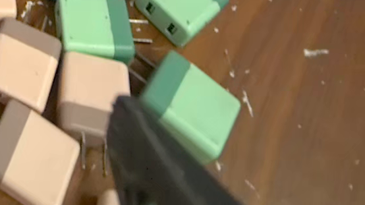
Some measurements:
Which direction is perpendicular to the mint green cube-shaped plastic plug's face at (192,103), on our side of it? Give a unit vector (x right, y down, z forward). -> (0.43, -0.27, -0.86)
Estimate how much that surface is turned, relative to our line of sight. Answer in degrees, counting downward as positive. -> -18
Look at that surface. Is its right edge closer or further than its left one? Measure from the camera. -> Further.
